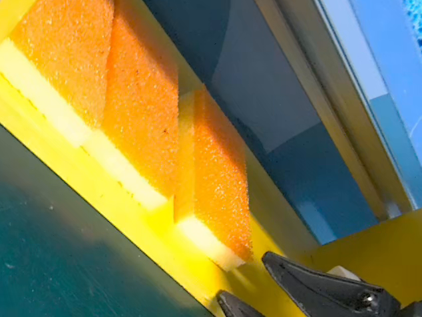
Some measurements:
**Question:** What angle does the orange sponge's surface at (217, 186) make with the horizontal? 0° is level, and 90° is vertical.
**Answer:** 2 degrees

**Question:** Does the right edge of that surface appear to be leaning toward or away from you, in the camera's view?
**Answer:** away from me

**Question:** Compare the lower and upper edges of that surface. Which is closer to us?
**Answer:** the lower edge

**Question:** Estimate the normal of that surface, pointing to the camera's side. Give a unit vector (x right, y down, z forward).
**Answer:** (0.84, -0.43, -0.33)

